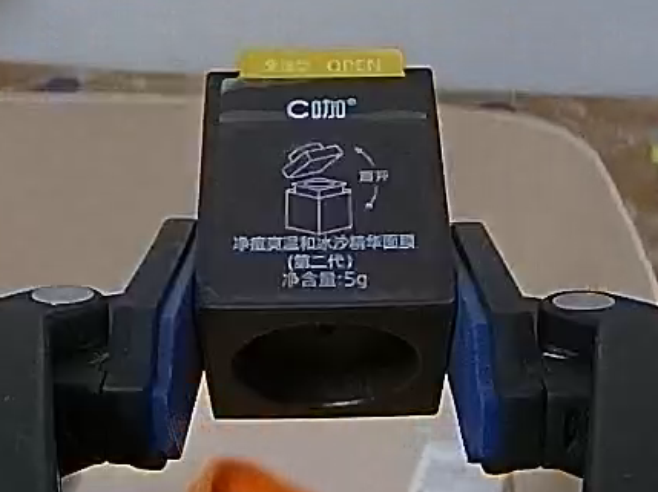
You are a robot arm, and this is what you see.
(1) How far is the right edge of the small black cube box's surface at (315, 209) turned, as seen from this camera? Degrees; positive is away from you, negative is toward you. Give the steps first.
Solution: Normal (right, down, forward): (-0.01, -0.60, -0.80)
Result: -1
